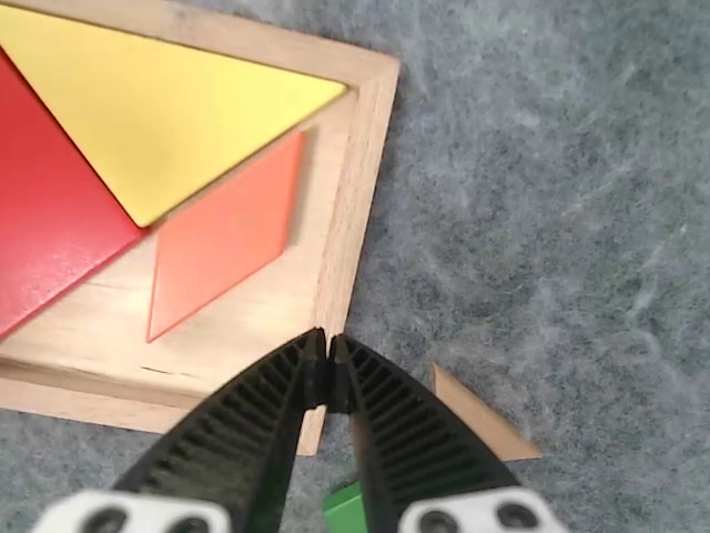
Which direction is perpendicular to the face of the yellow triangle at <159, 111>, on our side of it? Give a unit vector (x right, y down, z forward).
[0.05, 0.14, -0.99]
